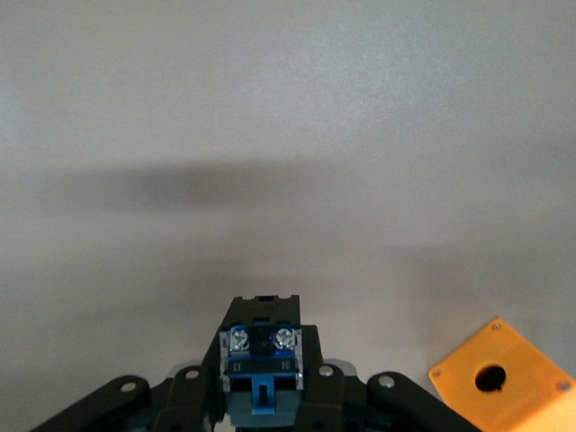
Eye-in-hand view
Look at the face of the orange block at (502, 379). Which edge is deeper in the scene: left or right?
left

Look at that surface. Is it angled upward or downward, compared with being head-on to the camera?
up

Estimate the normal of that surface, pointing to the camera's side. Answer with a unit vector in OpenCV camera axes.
[-0.71, -0.69, -0.17]

